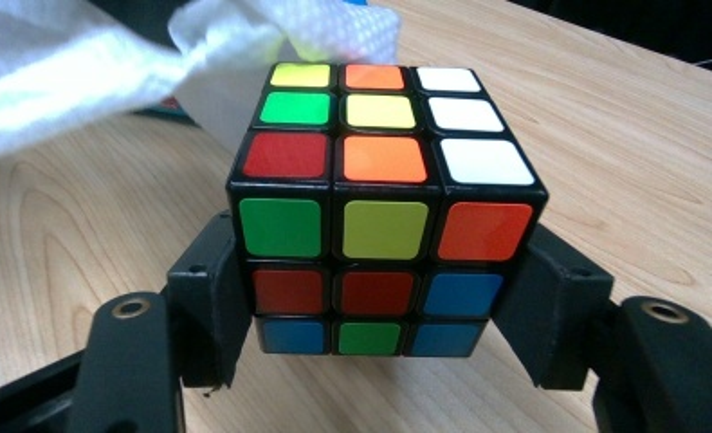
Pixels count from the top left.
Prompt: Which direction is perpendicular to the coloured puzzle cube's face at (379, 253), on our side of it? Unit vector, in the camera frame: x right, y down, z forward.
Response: (0.04, 0.61, -0.79)

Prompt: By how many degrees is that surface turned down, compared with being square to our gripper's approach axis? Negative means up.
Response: 20

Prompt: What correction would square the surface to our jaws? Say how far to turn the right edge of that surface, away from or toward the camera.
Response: Turn it 1 deg away from the camera

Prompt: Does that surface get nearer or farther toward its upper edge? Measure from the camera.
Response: Nearer

